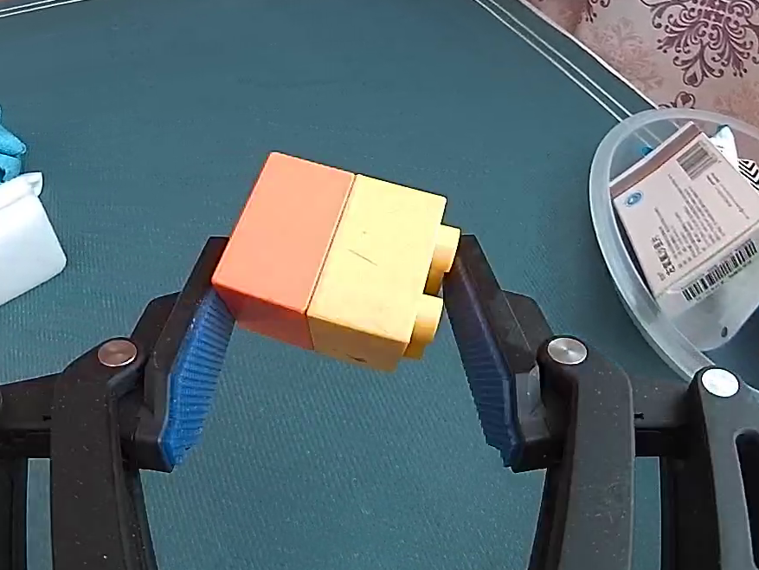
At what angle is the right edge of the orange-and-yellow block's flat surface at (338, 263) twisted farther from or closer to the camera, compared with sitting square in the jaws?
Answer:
1° farther from the camera
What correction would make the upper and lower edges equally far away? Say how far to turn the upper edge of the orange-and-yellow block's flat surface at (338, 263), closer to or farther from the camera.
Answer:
turn it 21° closer to the camera
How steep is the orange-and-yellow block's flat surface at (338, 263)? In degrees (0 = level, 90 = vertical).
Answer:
15°
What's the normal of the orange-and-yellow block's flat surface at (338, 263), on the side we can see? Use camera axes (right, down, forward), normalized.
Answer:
[0.08, -0.32, -0.94]
